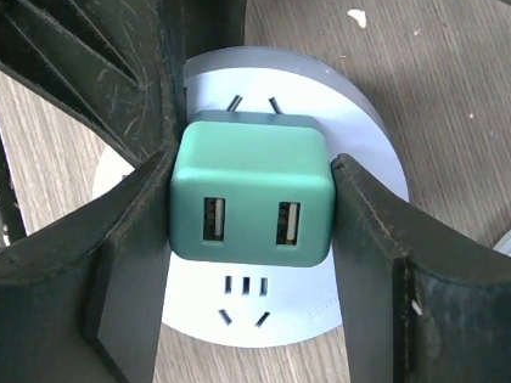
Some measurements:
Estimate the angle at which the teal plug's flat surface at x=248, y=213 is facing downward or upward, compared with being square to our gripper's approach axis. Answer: Up by 34°
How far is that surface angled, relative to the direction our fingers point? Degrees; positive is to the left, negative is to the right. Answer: 3
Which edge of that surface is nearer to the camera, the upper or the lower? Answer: Upper
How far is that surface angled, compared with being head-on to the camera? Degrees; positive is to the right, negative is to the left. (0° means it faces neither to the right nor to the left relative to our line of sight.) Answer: -4
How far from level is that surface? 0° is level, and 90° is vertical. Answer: 18°
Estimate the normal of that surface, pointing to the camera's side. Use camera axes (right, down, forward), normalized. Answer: [-0.04, 0.44, -0.90]
